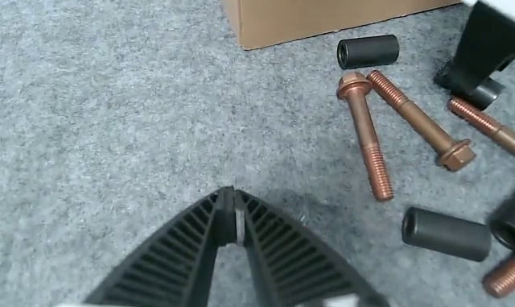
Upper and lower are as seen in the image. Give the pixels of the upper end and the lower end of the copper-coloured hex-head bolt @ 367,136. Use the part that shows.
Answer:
349,72 and 384,201
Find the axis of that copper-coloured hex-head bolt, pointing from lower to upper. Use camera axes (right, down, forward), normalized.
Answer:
x=-0.12, y=-0.92, z=0.38
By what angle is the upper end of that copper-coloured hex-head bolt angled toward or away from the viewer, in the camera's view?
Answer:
away from the viewer by 22 degrees
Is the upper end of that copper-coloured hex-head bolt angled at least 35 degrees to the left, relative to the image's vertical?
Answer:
no
